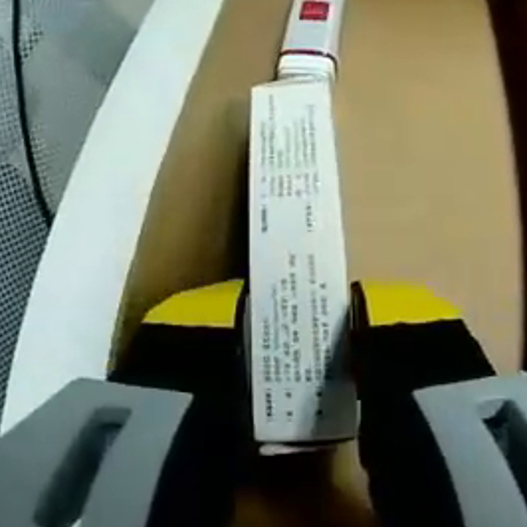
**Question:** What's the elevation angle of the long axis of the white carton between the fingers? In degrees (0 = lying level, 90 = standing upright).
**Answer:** 3°

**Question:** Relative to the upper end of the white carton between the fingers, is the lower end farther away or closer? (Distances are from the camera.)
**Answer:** closer

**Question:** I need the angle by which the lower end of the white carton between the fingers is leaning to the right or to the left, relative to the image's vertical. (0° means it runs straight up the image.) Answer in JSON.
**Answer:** {"direction": "right", "degrees": 2}

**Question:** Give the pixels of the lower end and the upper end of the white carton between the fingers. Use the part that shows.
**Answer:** <302, 442> and <293, 80>

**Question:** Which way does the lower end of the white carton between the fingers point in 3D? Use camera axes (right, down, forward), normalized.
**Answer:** x=-0.01, y=0.95, z=-0.30

